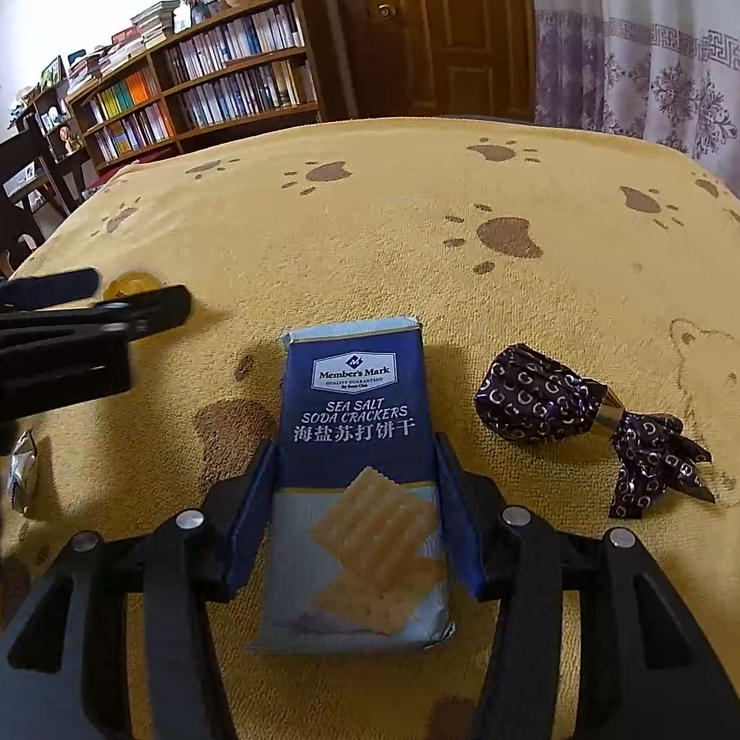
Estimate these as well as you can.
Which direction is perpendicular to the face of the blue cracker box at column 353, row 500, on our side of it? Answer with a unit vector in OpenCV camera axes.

(-0.12, -0.59, -0.80)

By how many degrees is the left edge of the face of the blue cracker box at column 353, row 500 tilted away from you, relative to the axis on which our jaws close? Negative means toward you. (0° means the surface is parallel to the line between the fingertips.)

9

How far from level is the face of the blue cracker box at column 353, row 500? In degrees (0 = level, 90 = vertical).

0 degrees.

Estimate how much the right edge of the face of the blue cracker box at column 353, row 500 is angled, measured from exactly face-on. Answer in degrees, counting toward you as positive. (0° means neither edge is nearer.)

9

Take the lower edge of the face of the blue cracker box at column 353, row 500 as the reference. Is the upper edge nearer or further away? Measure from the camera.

Further away.

